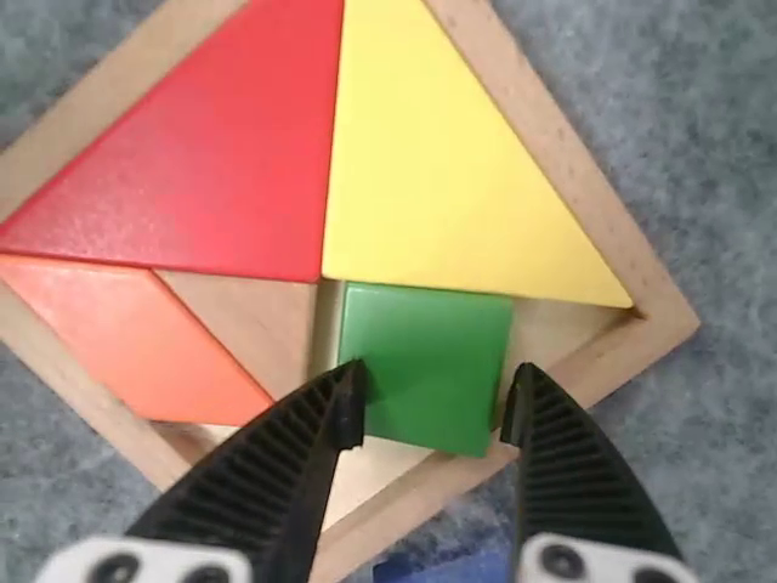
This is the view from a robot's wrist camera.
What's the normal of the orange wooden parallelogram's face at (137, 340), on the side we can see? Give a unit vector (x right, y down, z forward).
[0.01, 0.27, -0.96]
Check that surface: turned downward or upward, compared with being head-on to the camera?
down
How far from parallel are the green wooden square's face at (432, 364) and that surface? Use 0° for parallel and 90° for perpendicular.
5 degrees
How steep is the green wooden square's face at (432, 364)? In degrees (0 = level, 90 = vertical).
5 degrees
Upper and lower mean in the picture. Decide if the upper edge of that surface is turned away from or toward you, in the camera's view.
toward
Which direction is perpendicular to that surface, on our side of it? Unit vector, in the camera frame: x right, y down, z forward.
[-0.04, 0.22, -0.98]
